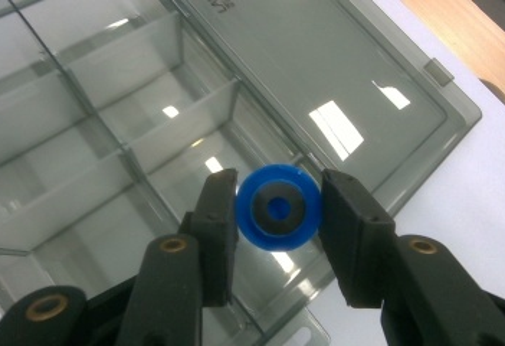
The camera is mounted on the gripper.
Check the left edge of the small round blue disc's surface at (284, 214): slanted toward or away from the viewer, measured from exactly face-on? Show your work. Normal (right, down, forward): x=0.17, y=0.09, z=-0.98
Result: Toward the viewer.
